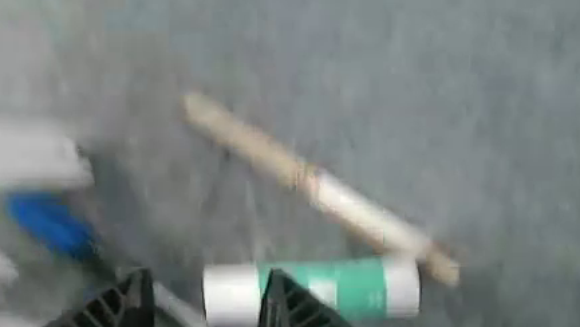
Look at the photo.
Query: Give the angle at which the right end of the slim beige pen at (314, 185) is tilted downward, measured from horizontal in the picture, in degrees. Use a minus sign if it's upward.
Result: 32
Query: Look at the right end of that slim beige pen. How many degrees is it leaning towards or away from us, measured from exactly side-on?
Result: towards by 16 degrees
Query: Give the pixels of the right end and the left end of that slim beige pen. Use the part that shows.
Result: (461, 277) and (180, 101)
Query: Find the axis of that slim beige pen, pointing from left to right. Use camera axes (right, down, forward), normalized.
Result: x=0.80, y=0.51, z=-0.31
